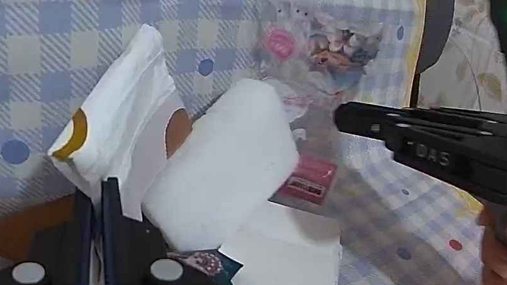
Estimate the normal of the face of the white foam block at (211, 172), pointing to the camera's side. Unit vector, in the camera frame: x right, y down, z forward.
x=0.62, y=0.08, z=-0.78
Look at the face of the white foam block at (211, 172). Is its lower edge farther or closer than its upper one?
Farther.
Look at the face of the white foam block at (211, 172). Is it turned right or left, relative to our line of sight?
Right.
